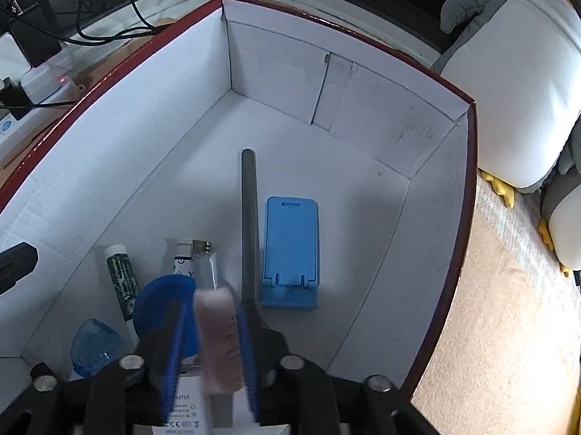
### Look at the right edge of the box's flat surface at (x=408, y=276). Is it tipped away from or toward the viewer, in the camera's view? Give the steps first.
Normal (right, down, forward): (-0.87, -0.48, 0.11)
Result: Toward the viewer

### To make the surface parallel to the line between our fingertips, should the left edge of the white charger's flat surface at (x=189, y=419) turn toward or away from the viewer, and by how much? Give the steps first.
Normal (right, down, forward): (0.22, -0.21, -0.95)
Line between the fingertips: (0.96, 0.01, 0.27)
Result: Turn it 3 degrees toward the viewer

